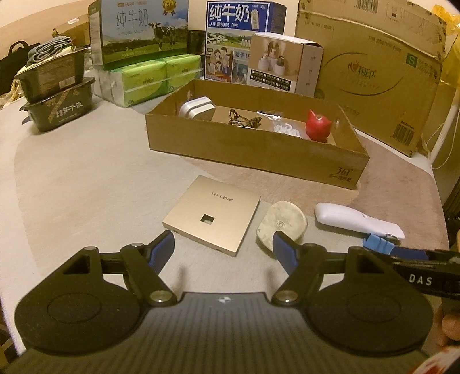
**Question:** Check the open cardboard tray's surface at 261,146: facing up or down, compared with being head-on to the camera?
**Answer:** Down

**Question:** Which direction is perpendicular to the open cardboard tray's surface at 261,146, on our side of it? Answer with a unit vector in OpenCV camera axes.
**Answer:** [-0.20, 0.68, -0.71]

